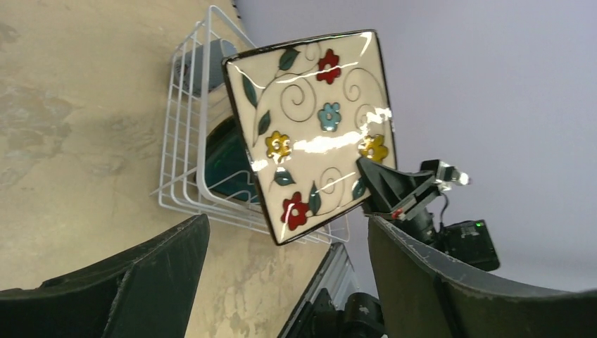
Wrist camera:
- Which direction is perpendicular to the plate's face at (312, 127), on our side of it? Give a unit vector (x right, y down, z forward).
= x=0.56, y=0.13, z=-0.82
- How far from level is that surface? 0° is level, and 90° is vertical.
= 37 degrees
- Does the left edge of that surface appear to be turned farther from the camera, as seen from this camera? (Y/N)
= N
